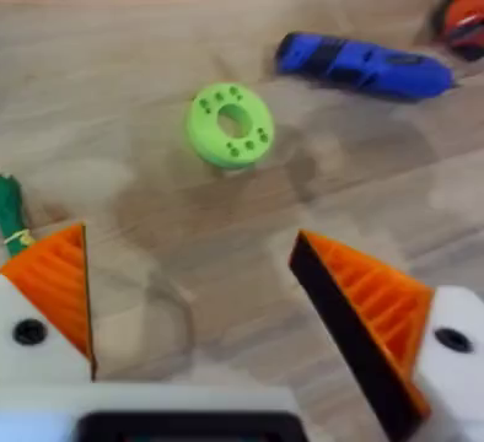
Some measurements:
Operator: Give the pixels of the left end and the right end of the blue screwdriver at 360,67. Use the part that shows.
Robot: 278,48 and 453,88
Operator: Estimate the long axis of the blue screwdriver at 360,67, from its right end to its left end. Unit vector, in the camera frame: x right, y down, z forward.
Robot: (-0.88, -0.16, -0.44)
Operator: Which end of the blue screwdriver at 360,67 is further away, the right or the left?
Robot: The right end.
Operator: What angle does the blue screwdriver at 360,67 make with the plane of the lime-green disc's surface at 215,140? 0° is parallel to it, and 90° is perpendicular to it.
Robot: 1 degree.
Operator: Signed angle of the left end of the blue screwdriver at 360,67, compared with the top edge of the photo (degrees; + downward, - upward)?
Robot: -13
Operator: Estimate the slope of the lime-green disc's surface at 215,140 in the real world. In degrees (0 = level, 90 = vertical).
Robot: 2 degrees.
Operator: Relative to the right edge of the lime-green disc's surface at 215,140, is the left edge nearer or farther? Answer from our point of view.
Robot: Nearer.
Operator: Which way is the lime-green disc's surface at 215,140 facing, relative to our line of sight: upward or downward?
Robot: Upward.
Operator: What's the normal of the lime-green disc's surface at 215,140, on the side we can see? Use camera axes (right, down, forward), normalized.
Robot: (0.48, -0.27, -0.83)
